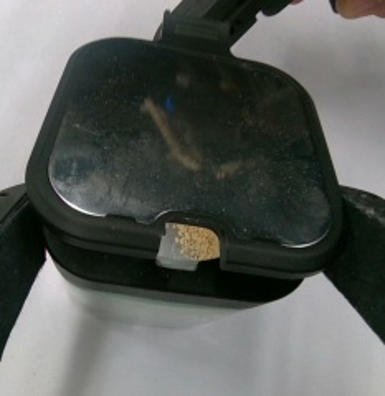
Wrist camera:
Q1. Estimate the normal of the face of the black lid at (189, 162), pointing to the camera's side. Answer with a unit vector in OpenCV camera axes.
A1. x=0.24, y=-0.47, z=-0.85

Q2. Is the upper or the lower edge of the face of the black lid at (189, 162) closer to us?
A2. Lower.

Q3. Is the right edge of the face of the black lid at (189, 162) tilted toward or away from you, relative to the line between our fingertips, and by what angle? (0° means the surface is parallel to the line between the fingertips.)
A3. Away by 7 degrees.

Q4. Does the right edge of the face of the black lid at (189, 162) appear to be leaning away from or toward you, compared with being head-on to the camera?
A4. Away.

